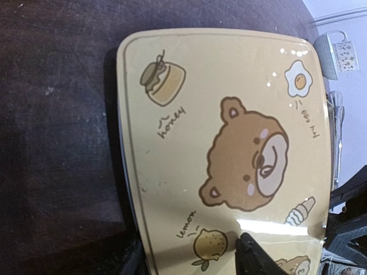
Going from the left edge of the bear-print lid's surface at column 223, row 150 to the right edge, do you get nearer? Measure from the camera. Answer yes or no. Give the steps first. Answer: Normal (right, down, forward): [0.12, 0.02, -0.99]
Result: No
